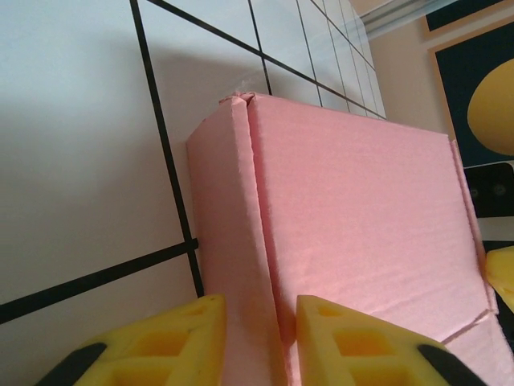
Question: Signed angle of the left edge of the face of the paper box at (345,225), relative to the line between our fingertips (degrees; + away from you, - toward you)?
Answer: -36

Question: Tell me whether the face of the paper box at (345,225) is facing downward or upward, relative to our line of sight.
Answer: upward

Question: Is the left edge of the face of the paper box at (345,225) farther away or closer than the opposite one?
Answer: closer

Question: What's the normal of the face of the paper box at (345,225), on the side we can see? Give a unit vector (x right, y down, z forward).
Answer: (0.58, -0.21, -0.79)

